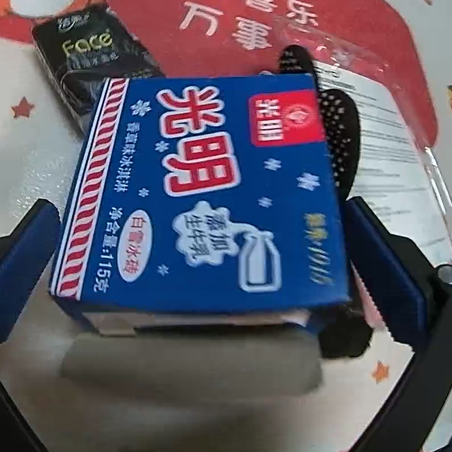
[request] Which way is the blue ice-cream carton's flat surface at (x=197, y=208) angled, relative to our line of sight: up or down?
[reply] Up.
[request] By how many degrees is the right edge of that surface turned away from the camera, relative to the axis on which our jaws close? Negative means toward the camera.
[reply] -7
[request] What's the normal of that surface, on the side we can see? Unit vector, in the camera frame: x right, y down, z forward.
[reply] (-0.05, -0.37, -0.93)
